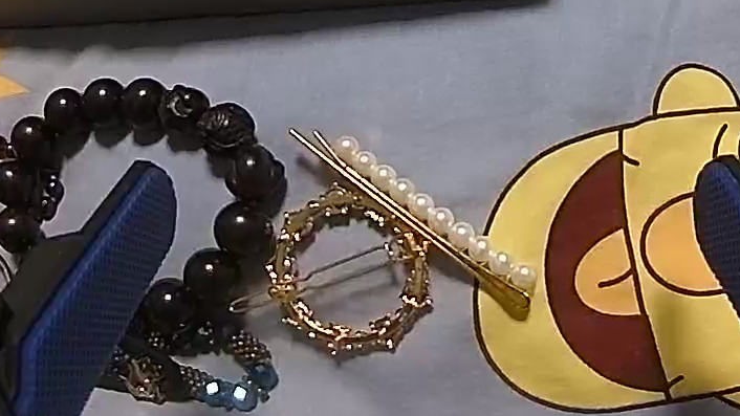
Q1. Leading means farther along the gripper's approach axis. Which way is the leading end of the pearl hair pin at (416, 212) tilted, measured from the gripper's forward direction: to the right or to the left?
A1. left

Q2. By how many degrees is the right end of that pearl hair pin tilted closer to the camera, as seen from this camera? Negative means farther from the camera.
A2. 11

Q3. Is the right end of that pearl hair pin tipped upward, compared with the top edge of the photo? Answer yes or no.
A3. no

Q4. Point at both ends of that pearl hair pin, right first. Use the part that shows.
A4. (537, 297) and (299, 121)

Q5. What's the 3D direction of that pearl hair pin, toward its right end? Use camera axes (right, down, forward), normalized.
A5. [0.76, 0.60, -0.24]

